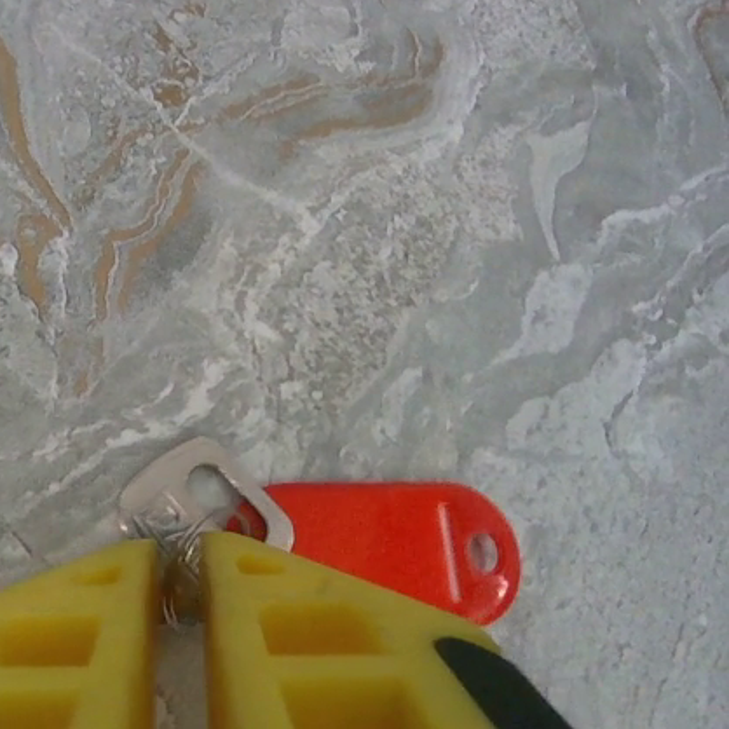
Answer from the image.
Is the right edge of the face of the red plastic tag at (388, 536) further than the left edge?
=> Yes
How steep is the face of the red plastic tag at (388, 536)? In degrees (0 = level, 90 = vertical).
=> 3 deg
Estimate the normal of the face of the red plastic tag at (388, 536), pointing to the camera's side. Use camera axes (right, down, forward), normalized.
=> (0.43, -0.26, -0.86)
